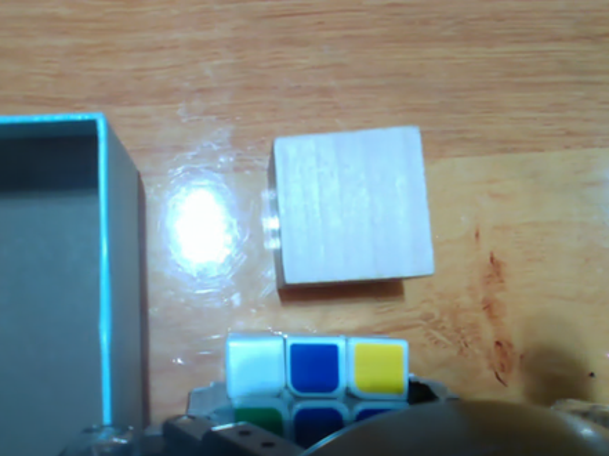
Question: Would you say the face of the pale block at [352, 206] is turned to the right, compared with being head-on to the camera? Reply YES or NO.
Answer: YES

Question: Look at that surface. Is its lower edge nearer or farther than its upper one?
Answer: nearer

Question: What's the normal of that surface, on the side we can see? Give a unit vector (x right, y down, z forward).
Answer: (0.12, -0.13, -0.99)

